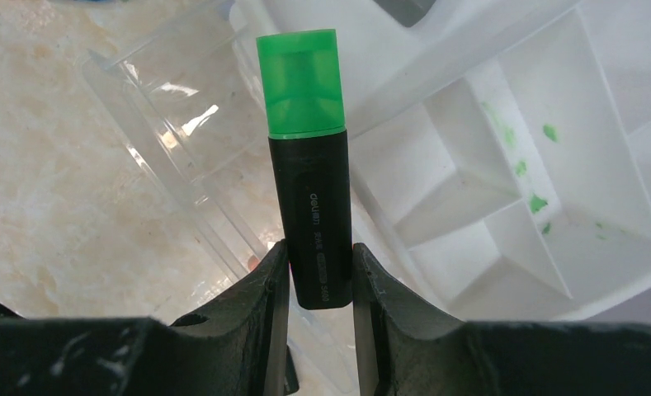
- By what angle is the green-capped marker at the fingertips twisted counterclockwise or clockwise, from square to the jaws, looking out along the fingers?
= Counterclockwise by 5 degrees
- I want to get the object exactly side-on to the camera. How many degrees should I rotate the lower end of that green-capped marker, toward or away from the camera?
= Turn it toward the camera by 21 degrees
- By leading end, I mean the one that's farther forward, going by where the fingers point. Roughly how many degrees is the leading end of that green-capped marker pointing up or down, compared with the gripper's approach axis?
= Up by 63 degrees
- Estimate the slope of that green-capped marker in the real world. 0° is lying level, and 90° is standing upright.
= 12 degrees
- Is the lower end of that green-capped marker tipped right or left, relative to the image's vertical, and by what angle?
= Right by 6 degrees
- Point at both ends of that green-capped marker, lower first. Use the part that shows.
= <324, 309> and <295, 32>
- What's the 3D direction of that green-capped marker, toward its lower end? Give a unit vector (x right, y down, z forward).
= [0.08, 0.92, 0.37]
